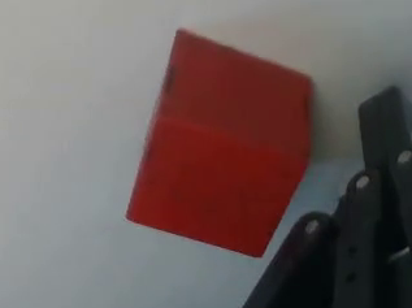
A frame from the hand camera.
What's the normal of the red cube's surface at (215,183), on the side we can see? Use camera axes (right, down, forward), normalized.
(-0.11, 0.65, -0.76)

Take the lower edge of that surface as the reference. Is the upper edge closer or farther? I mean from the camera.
Closer

